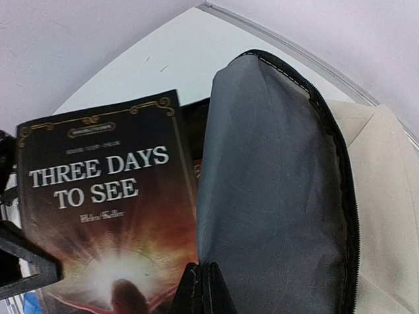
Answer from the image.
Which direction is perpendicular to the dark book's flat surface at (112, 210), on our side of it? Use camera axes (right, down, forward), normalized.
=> [0.16, -0.27, -0.95]
